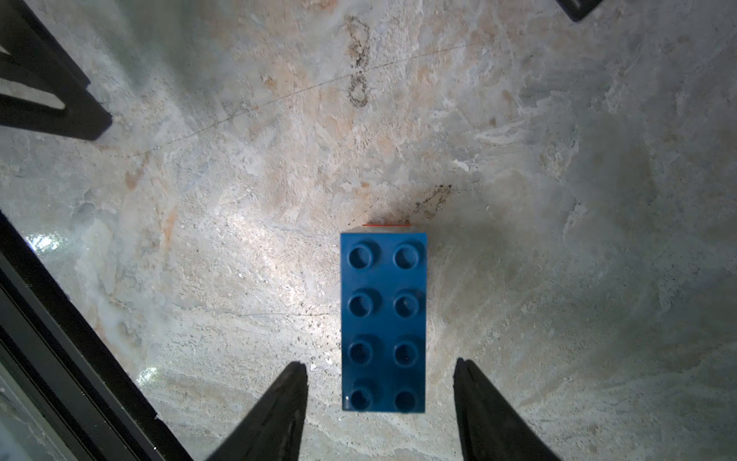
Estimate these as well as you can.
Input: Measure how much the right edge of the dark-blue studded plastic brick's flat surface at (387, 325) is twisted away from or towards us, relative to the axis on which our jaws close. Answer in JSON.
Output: {"direction": "towards", "degrees": 2}
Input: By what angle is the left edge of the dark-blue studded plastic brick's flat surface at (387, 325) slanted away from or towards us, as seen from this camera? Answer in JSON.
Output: {"direction": "none", "degrees": 0}
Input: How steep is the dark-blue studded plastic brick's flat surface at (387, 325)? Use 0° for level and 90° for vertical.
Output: 5°
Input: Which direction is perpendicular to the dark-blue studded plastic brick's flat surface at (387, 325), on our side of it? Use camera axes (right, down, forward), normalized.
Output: x=-0.06, y=0.00, z=-1.00
